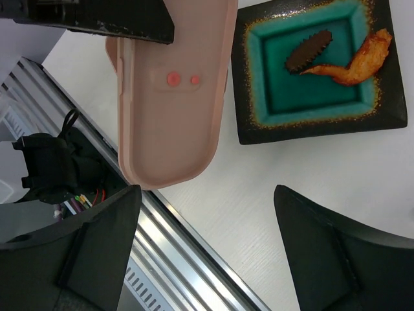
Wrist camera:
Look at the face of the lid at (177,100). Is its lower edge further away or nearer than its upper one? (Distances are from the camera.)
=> further away
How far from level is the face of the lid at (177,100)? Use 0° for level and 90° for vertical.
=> 67 degrees
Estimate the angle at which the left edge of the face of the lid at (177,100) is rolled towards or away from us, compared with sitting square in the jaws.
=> towards by 44 degrees
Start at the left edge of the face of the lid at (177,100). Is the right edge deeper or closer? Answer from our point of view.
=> deeper
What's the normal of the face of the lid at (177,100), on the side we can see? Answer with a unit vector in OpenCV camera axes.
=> [0.69, 0.34, -0.65]
